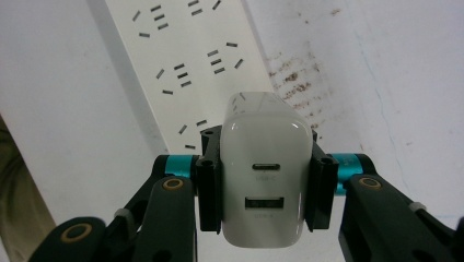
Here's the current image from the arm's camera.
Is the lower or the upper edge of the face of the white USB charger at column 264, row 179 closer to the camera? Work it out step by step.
Normal (right, down, forward): (0.00, 0.26, -0.97)
Result: Upper

